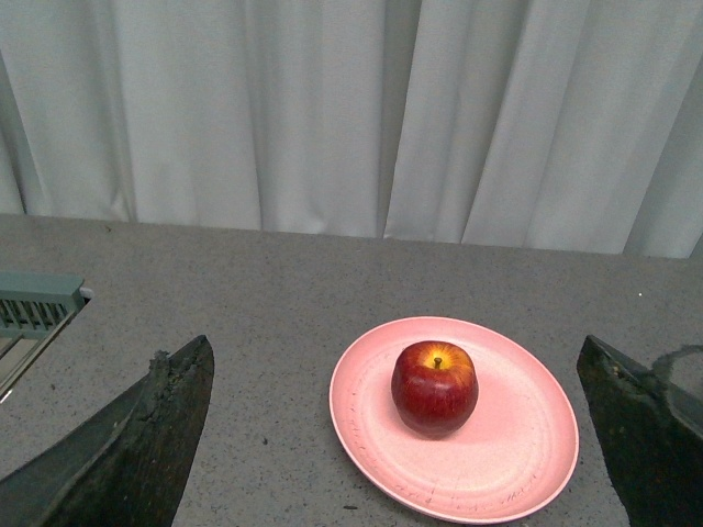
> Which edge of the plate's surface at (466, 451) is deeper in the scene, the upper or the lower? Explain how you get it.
Normal (right, down, forward): x=0.06, y=-0.84, z=-0.54
Result: the upper edge
